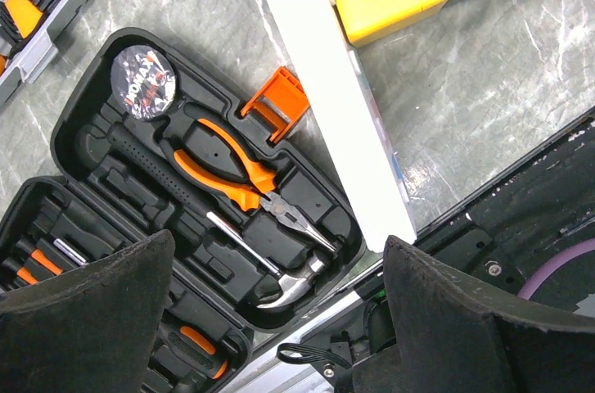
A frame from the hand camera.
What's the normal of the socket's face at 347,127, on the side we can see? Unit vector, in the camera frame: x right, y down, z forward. (-0.20, 0.30, -0.93)
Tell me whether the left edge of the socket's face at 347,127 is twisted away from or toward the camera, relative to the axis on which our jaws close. Away from the camera
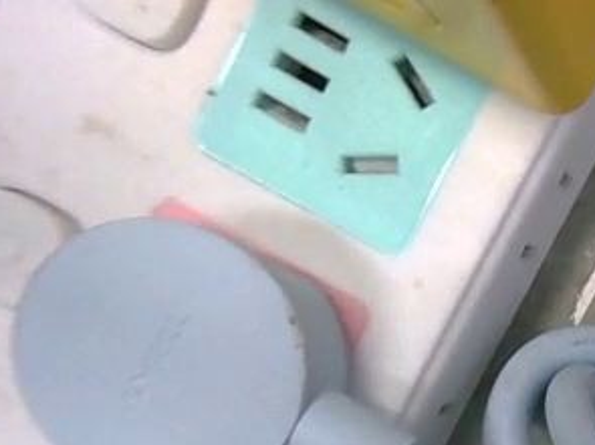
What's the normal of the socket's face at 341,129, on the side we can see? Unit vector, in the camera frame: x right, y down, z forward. (-0.41, -0.15, -0.90)
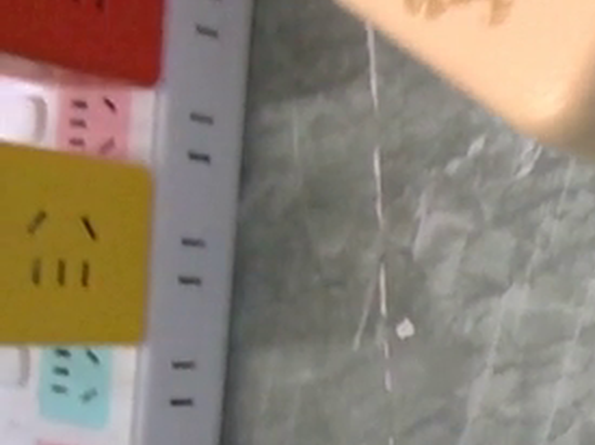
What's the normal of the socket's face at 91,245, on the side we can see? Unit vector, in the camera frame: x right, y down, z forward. (0.64, 0.03, -0.77)
